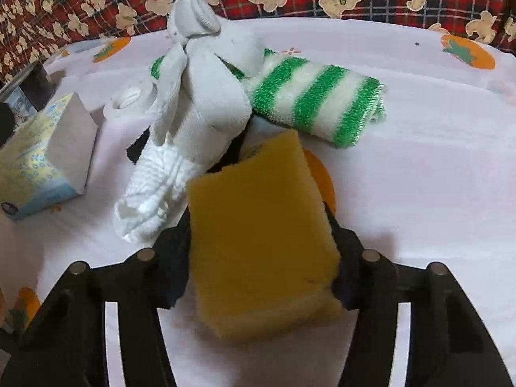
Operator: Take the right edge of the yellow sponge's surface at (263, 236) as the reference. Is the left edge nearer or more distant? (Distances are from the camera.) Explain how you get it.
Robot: Normal (right, down, forward): x=-0.20, y=-0.47, z=-0.86
Result: more distant
